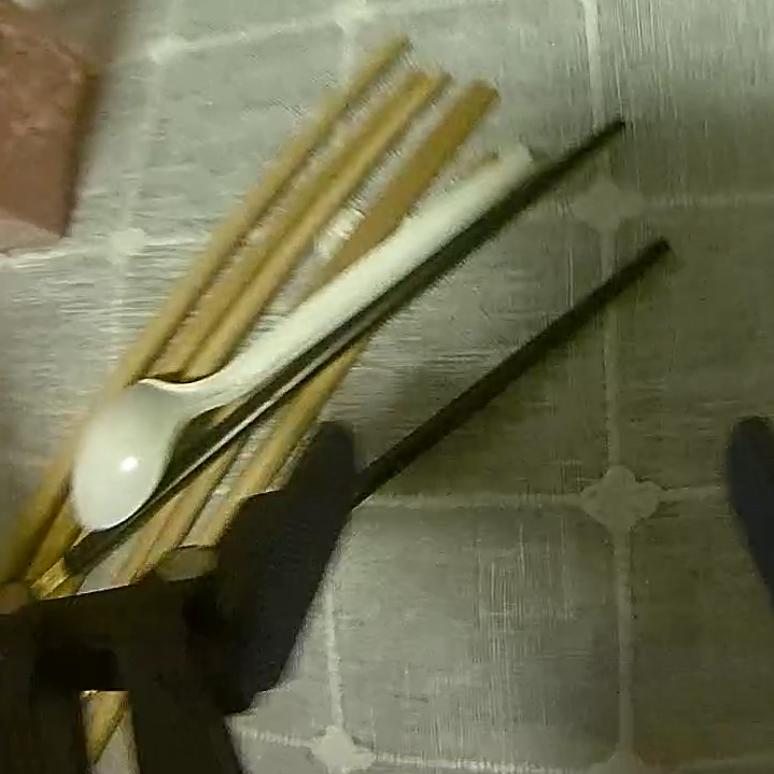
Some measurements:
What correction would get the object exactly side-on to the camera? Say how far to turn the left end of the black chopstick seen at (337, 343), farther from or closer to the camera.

turn it closer to the camera by 10°

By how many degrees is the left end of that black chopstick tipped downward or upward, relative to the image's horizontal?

down by 39°

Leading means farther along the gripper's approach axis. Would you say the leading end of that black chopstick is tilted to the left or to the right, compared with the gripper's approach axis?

right

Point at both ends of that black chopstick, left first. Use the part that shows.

(67, 573) and (622, 120)

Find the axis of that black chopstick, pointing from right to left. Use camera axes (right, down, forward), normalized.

(-0.77, 0.63, 0.11)

